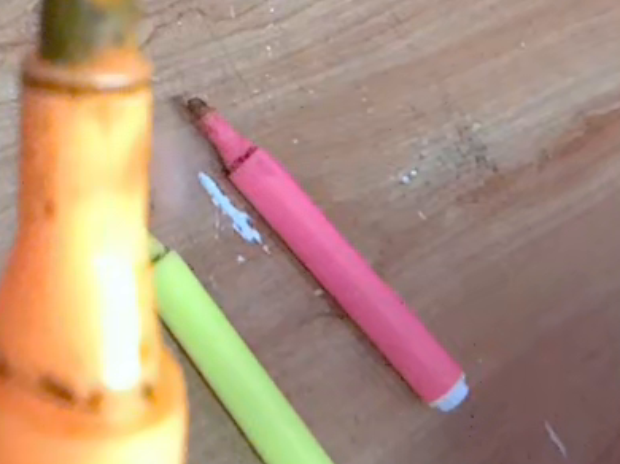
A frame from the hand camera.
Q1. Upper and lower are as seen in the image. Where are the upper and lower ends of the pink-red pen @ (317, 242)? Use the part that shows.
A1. (188, 97) and (460, 404)

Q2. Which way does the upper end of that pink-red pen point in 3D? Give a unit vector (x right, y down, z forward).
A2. x=-0.67, y=-0.72, z=-0.16

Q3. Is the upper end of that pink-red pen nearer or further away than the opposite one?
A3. Nearer.

